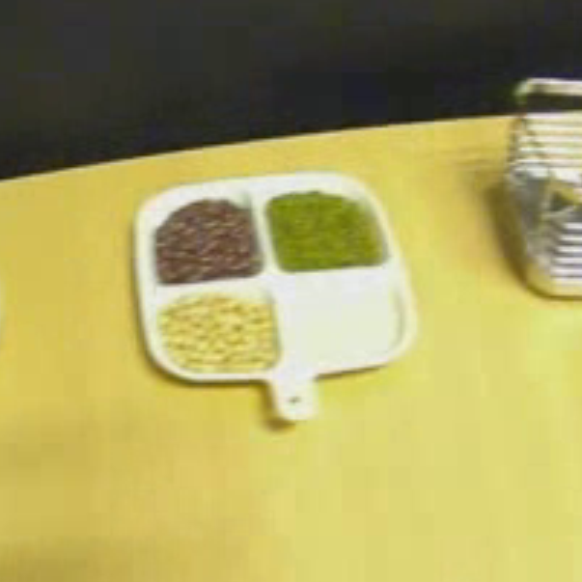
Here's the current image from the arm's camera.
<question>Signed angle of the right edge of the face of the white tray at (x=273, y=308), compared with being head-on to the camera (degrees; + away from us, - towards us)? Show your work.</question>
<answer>Normal (right, down, forward): (-0.03, -0.64, -0.77)
Result: -3</answer>
